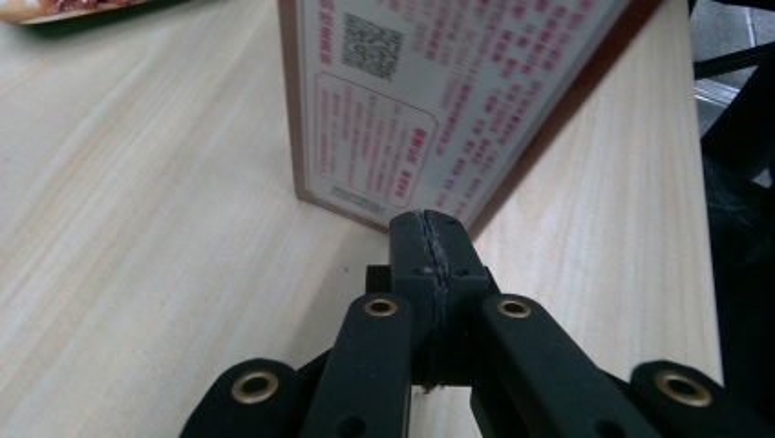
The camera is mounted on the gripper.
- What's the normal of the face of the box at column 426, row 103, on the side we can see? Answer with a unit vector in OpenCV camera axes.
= [-0.33, 0.80, -0.51]
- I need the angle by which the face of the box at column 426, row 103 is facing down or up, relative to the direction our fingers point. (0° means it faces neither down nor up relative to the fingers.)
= 39° down
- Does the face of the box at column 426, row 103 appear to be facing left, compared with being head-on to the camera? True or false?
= True
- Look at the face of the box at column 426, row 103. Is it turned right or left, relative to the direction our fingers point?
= Left
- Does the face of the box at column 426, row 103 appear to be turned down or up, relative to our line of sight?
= Down
